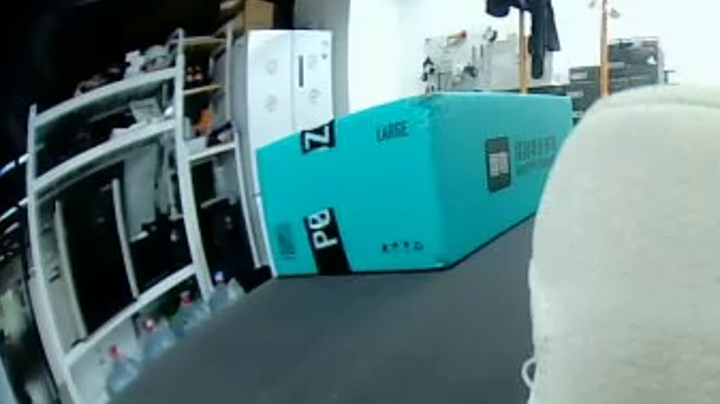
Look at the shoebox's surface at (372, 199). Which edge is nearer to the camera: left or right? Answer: the right edge
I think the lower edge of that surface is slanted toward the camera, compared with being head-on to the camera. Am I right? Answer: no
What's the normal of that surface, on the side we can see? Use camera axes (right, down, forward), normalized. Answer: (-0.65, 0.23, -0.72)
